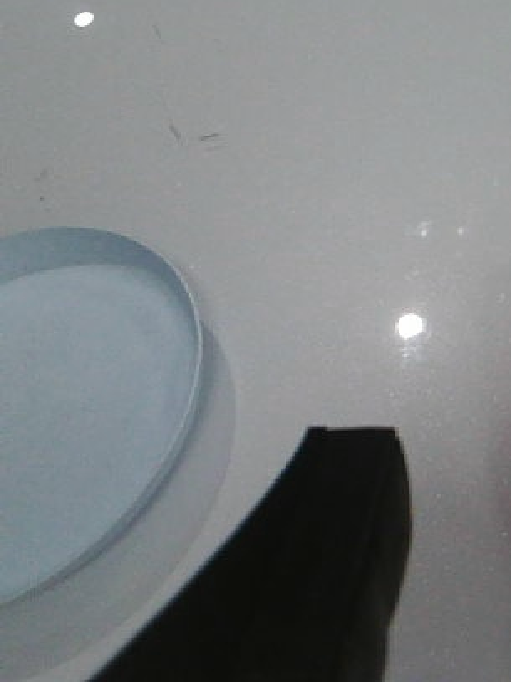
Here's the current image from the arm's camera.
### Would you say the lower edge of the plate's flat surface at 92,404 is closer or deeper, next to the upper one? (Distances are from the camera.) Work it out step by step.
Normal (right, down, forward): (-0.36, -0.48, -0.80)
Result: Closer

